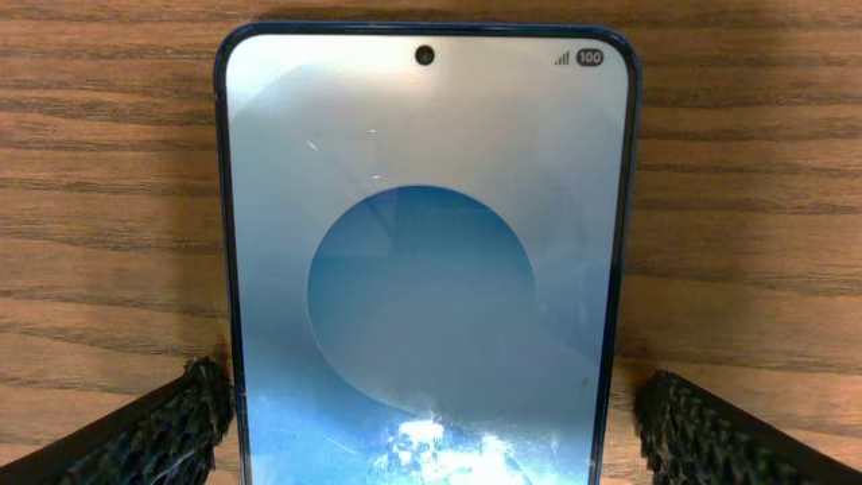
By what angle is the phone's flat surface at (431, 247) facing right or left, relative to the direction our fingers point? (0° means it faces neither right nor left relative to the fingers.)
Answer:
0 degrees
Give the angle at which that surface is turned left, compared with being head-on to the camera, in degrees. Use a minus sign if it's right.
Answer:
1
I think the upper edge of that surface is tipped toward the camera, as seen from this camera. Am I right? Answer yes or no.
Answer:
yes
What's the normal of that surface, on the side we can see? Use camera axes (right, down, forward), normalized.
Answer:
(-0.01, 0.19, -0.98)
